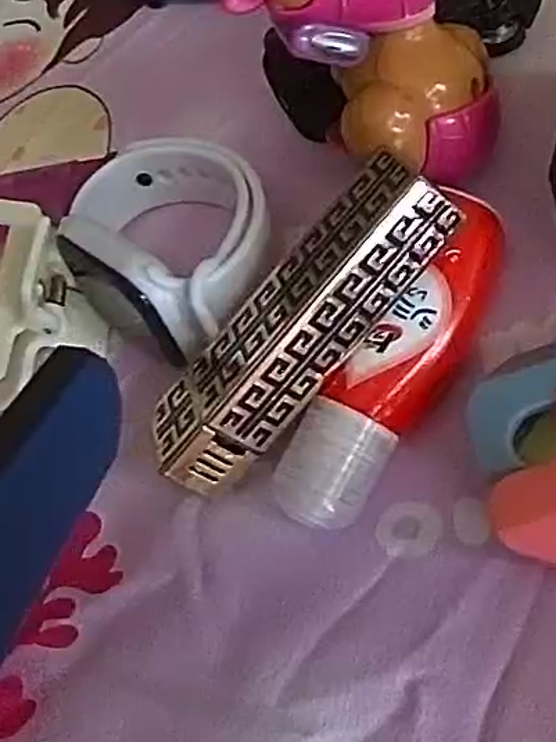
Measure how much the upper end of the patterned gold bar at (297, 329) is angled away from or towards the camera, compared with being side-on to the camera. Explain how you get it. Ends: upper (423, 178); lower (172, 480)
Axis, lower to upper (right, down, forward): x=0.61, y=-0.73, z=-0.29
Result: 15° towards
